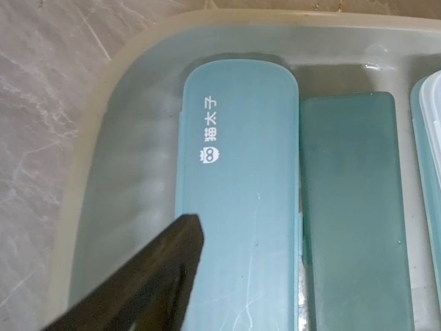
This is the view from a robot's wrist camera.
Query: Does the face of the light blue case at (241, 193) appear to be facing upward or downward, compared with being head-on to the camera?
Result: downward
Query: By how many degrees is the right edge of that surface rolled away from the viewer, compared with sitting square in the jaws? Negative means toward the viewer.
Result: 15
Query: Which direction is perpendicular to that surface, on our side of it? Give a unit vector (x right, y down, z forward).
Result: x=-0.10, y=0.18, z=-0.98
